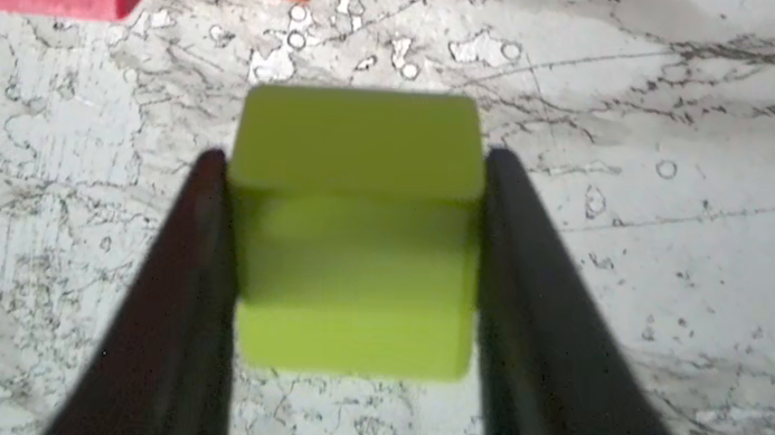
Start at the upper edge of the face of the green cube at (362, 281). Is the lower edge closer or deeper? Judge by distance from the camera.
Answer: deeper
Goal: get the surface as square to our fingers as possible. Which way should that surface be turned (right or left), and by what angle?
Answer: turn it right by 5 degrees
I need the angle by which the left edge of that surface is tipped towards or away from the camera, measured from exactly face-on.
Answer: away by 6 degrees
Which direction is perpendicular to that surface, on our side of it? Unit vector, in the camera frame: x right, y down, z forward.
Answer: (-0.05, 0.72, -0.69)
